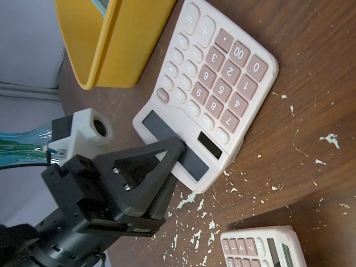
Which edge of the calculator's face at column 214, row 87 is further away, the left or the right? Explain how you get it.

Normal (right, down, forward): [-0.77, -0.04, -0.63]
Result: Left.

